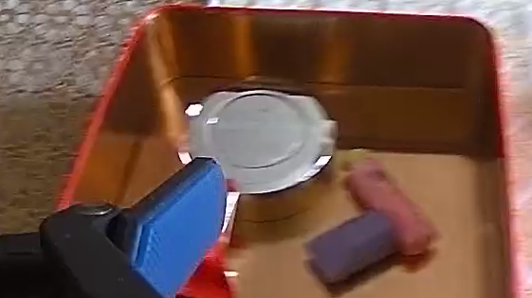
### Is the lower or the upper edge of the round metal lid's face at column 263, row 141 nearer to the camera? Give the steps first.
Normal (right, down, forward): (-0.10, -0.62, -0.78)
Result: lower

